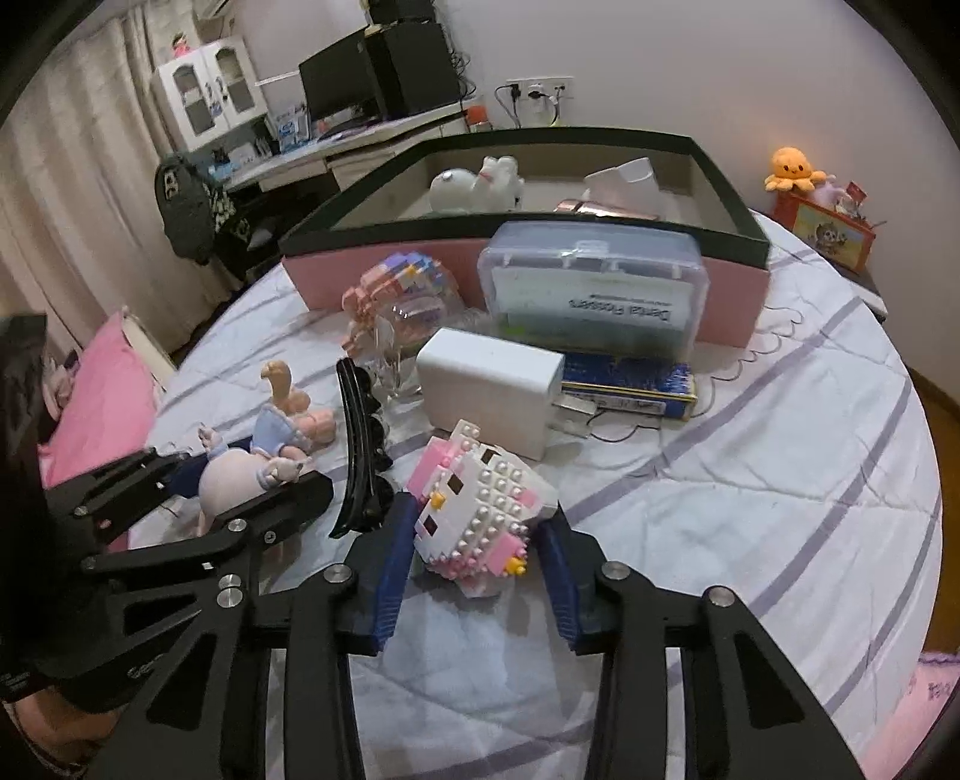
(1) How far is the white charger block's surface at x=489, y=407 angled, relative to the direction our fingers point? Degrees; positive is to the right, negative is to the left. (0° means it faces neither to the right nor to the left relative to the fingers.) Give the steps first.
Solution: Normal (right, down, forward): x=-0.46, y=0.57, z=-0.68
Fingers: x=-0.02, y=-0.20, z=0.98
Result: -32
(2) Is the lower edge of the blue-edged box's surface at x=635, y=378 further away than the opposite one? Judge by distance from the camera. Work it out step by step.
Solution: Normal (right, down, forward): x=-0.23, y=-0.58, z=-0.78
Result: no
